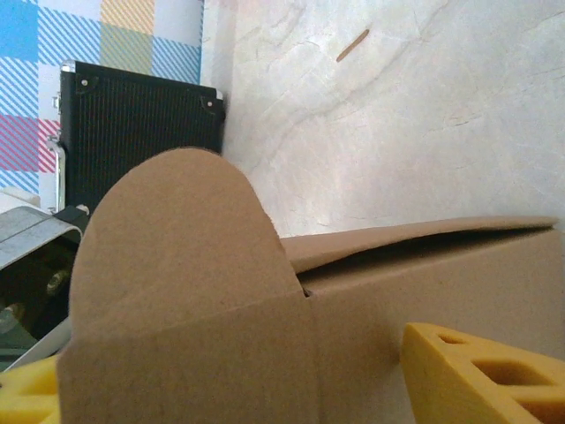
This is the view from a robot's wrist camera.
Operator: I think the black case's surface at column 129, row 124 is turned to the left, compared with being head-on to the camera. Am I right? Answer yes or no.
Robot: No.
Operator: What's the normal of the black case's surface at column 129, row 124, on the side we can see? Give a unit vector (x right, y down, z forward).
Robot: (0.56, 0.27, -0.78)
